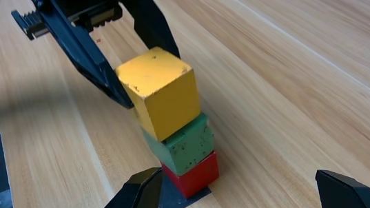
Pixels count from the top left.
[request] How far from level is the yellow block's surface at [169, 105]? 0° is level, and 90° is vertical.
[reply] 85°
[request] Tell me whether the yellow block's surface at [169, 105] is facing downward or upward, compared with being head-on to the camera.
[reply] downward
